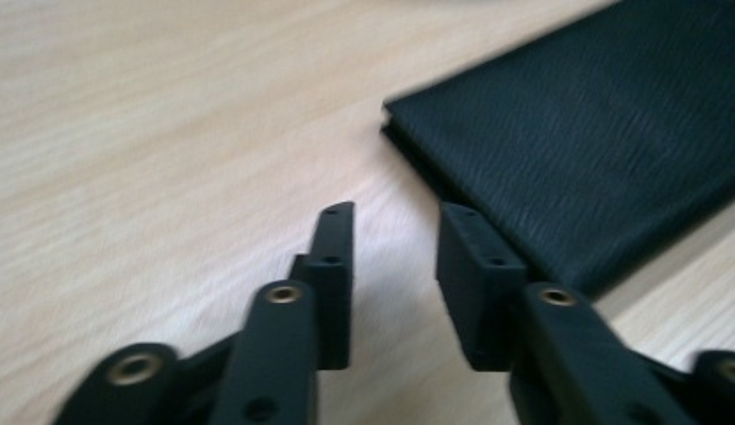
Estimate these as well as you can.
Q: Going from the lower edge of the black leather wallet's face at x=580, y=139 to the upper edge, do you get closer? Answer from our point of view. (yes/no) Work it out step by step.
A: Normal (right, down, forward): [0.01, -0.51, -0.86]
Result: no
